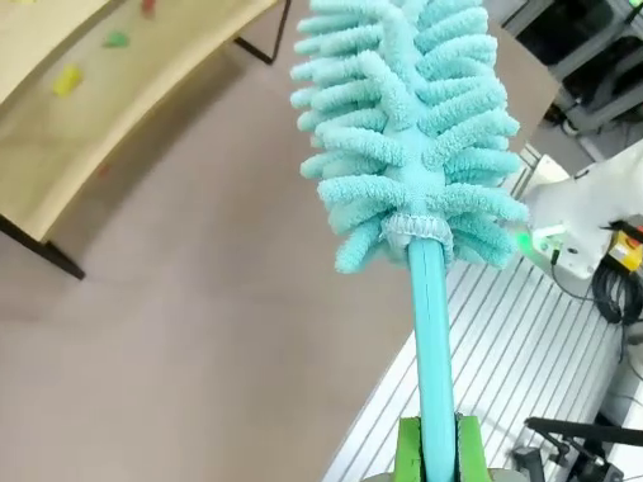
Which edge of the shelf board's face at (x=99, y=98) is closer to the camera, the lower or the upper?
Lower
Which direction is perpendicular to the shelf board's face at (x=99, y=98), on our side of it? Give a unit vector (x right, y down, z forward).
x=0.21, y=-0.25, z=-0.95
